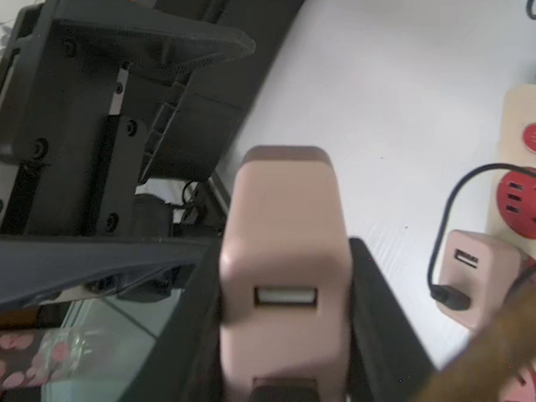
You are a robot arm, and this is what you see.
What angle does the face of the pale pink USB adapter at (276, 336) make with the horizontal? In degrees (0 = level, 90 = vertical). 56 deg.
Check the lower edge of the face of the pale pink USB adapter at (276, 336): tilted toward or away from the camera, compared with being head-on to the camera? Away.
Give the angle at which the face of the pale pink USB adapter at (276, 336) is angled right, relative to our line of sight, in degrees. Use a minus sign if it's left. 0
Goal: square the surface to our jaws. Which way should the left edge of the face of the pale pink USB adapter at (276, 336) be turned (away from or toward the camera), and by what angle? Turn it away from the camera by 1 deg.
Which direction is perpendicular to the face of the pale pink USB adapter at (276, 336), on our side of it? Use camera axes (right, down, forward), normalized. x=-0.01, y=0.37, z=-0.93
